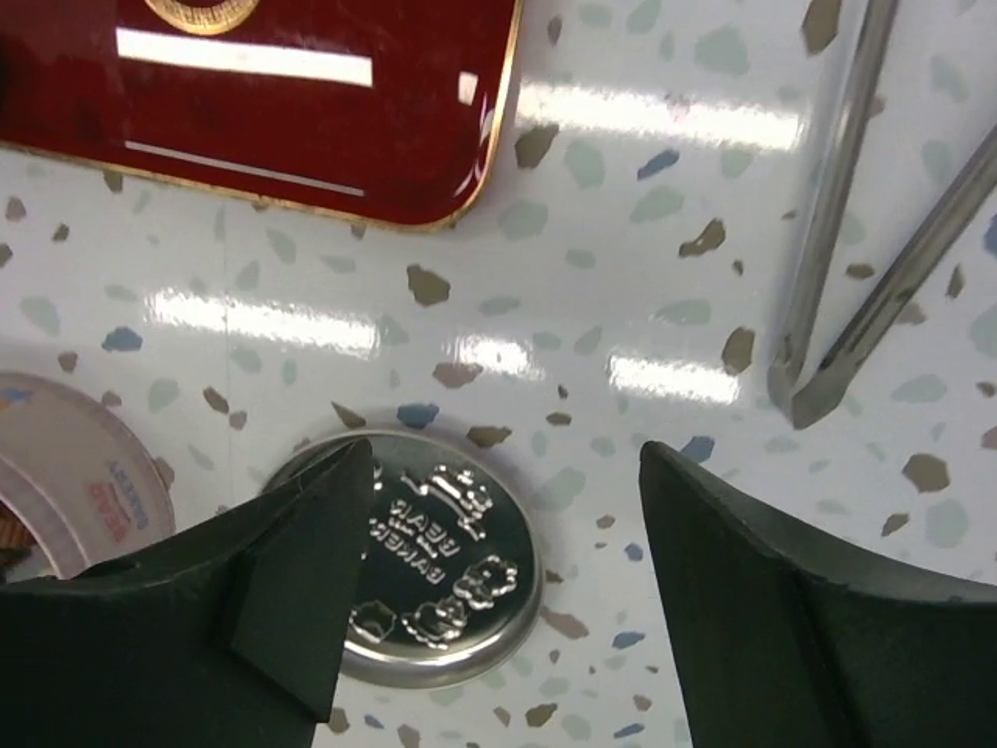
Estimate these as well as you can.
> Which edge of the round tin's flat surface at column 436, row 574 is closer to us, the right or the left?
Right
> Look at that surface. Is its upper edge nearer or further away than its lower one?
Nearer
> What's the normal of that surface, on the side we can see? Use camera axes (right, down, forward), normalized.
[-0.12, 0.29, -0.95]
